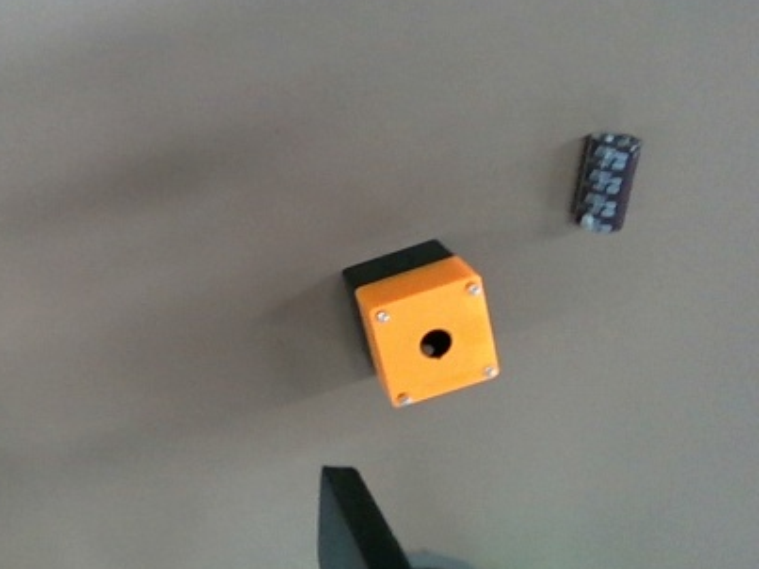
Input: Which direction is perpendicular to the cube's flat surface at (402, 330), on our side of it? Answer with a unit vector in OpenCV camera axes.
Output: [0.28, 0.42, -0.86]
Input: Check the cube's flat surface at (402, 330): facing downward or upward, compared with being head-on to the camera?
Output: downward
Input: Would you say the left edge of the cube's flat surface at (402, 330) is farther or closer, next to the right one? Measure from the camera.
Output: closer
